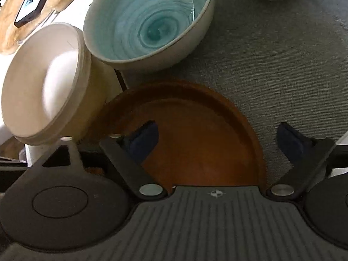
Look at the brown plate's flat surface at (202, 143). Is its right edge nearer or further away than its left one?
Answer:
nearer
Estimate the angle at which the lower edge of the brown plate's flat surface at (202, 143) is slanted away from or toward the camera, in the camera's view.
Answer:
toward by 5 degrees
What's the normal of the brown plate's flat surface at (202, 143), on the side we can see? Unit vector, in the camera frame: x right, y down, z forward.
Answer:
(-0.37, -0.14, -0.92)
